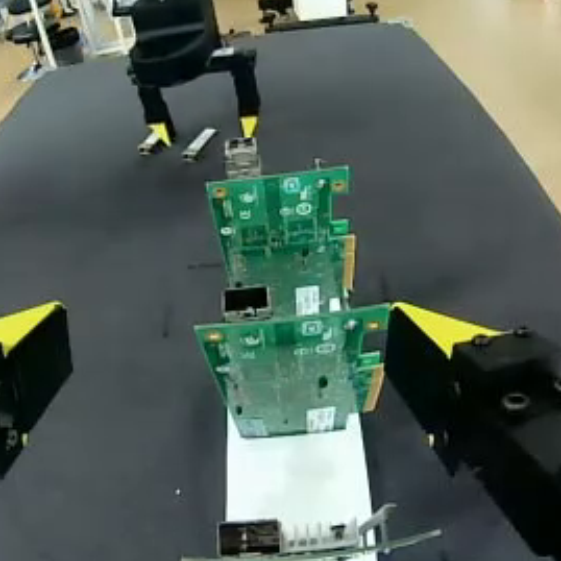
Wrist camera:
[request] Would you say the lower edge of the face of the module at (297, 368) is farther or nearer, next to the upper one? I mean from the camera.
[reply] farther
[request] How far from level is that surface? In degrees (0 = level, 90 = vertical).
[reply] 89 deg
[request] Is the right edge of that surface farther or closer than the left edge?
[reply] farther
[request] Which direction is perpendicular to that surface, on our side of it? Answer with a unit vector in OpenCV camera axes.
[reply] [0.07, 0.78, -0.63]
